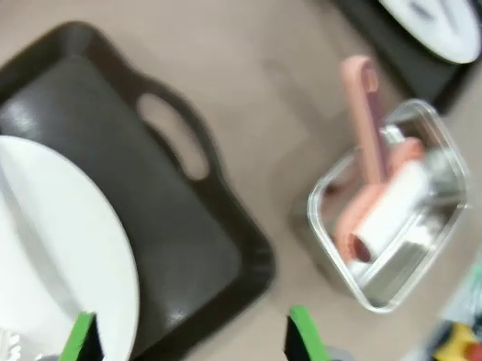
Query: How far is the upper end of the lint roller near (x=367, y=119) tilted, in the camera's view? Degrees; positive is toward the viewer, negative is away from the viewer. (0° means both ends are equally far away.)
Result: 34
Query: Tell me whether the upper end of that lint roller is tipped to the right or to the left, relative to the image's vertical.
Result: To the left
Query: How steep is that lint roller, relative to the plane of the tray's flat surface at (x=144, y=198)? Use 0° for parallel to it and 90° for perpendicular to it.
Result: 36 degrees
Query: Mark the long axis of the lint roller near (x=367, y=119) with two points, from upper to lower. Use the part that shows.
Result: (x=352, y=56) and (x=377, y=183)
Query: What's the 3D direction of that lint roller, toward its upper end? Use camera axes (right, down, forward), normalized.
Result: [-0.36, -0.72, -0.59]
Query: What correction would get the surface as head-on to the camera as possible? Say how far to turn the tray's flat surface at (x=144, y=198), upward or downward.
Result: Turn it downward by 7 degrees
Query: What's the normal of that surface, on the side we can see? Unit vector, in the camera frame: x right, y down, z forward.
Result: [0.26, -0.17, -0.95]
